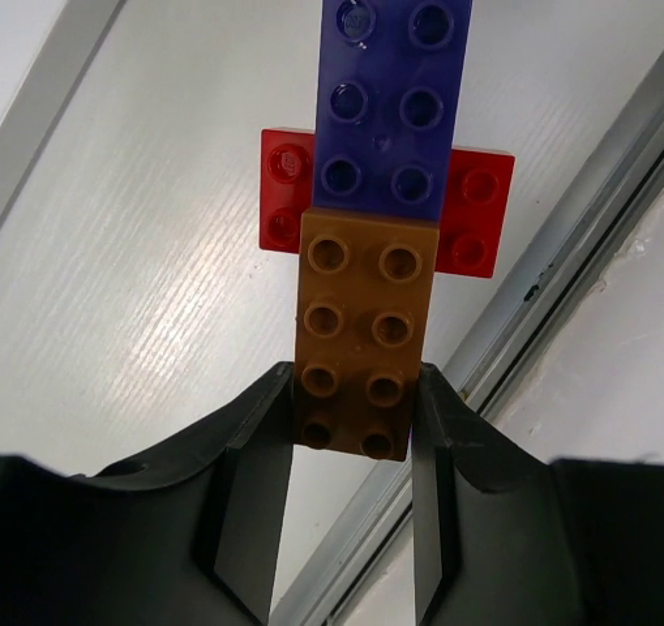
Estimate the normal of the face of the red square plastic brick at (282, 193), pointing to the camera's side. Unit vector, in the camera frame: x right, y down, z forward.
[-0.27, 0.25, -0.93]
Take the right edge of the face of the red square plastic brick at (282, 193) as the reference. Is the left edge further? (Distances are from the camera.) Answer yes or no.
Yes
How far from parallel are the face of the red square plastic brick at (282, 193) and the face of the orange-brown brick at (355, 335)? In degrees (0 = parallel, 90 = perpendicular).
10 degrees
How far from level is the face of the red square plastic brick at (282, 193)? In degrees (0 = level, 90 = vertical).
18 degrees
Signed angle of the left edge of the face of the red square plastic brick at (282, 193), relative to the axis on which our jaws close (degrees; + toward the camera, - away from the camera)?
-11
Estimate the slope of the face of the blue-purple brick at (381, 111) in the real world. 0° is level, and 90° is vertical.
12 degrees
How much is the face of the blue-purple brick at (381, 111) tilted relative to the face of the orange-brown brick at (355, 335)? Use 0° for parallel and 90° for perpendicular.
2 degrees
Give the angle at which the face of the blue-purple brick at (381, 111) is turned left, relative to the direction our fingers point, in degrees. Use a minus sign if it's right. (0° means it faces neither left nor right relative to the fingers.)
5
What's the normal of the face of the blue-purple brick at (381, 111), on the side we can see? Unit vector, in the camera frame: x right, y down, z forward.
[-0.14, 0.31, -0.94]
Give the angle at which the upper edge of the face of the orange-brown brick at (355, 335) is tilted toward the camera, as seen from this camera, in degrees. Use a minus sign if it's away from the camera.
21
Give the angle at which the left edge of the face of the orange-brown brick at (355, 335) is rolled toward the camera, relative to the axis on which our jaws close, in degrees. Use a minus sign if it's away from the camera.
-2
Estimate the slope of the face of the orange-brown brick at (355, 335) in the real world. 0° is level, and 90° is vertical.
11 degrees
